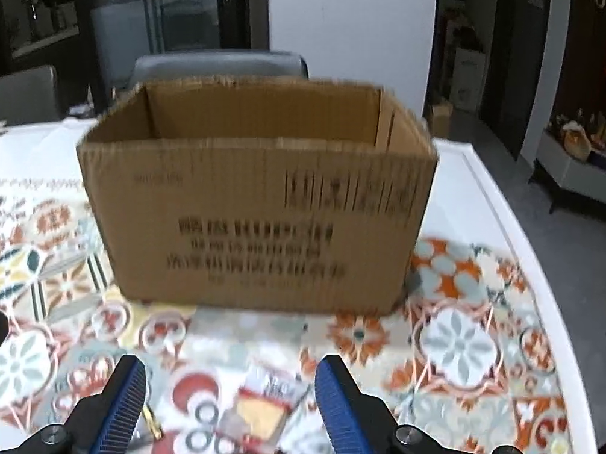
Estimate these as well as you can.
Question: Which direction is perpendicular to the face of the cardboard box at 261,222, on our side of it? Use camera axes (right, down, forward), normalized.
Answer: [0.00, 0.63, -0.78]

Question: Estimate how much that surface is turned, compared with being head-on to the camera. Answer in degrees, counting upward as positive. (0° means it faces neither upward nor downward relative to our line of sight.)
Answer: -38

